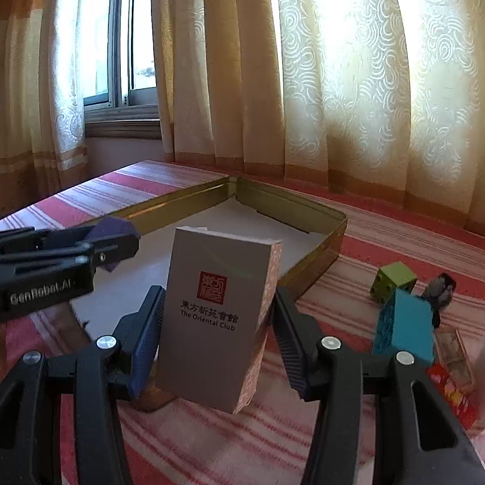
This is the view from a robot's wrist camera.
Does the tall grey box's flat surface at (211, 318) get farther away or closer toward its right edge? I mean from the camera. closer
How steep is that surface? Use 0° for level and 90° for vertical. 57°
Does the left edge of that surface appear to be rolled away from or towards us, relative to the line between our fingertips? away from us
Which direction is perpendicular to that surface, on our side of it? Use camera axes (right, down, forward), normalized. (-0.24, -0.04, -0.97)
